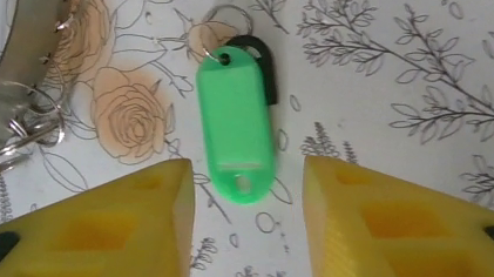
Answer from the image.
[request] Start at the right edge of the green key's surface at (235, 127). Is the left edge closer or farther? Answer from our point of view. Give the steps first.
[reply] Normal (right, down, forward): (-0.27, 0.27, -0.92)
Result: Farther.
